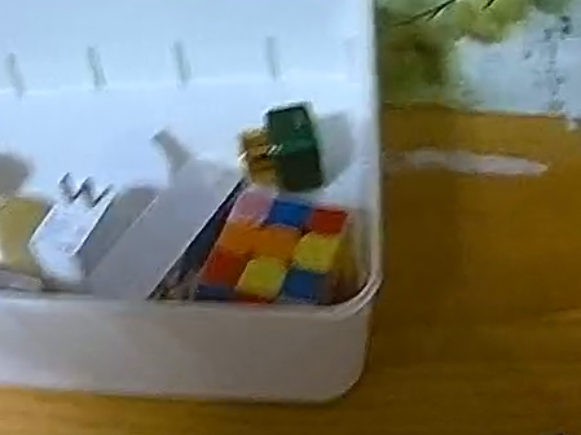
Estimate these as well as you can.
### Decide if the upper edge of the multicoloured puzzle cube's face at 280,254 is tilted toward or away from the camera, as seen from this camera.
Away from the camera.

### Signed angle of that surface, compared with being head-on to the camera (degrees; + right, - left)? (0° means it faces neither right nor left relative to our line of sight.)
-8

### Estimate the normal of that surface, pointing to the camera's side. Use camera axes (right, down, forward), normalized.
(-0.10, -0.64, -0.76)

